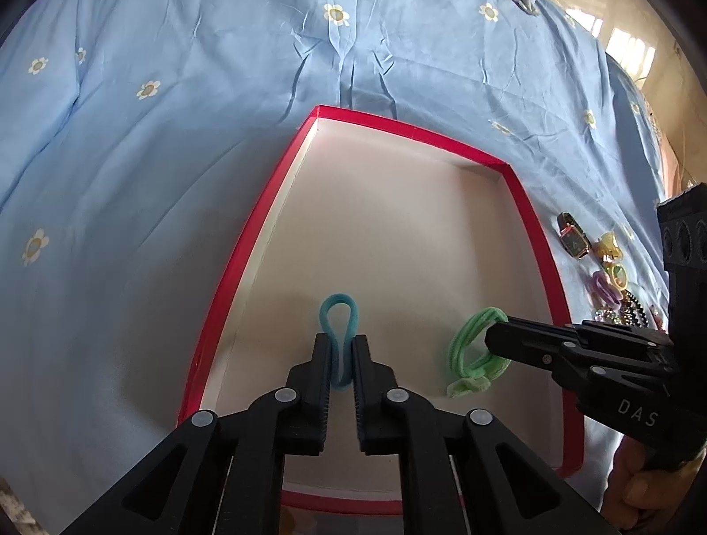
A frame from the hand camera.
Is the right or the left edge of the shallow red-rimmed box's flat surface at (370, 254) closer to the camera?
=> Left
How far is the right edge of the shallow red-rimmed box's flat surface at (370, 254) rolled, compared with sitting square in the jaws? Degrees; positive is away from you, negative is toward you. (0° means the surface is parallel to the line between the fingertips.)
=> 8
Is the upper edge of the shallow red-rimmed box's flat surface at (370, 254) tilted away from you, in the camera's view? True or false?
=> True
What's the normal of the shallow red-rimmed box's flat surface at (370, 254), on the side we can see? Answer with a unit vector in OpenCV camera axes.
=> [0.20, -0.54, -0.82]
